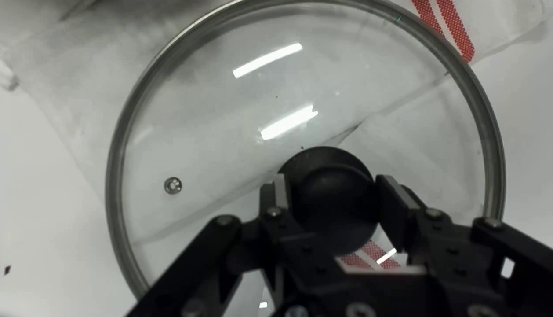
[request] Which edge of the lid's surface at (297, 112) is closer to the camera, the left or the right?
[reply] Left.
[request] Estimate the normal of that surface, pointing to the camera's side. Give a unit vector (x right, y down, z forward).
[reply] x=0.12, y=0.06, z=-0.99
